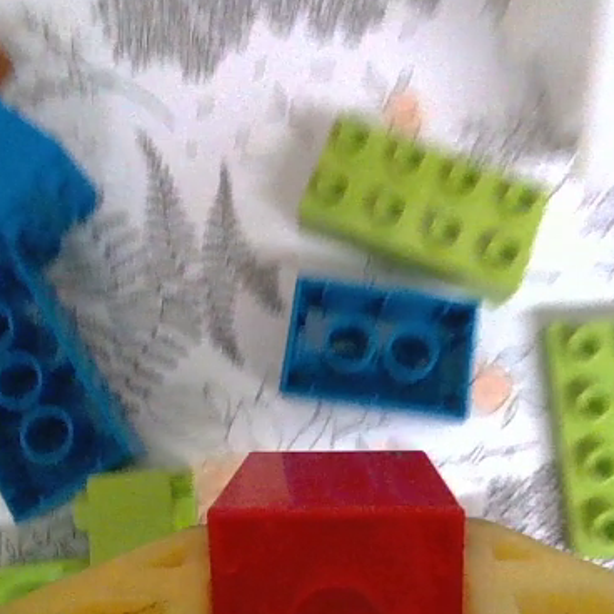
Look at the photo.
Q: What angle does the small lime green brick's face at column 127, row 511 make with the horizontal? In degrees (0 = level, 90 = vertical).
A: 0 deg
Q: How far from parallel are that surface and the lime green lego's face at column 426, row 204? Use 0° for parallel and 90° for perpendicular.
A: 3 deg
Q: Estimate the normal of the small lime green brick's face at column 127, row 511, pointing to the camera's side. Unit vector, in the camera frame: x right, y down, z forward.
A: x=-0.01, y=-0.23, z=-0.97
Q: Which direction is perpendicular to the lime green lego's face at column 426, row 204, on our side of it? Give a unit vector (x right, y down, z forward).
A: x=-0.02, y=-0.17, z=-0.99
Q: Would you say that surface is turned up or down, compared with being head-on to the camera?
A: Up
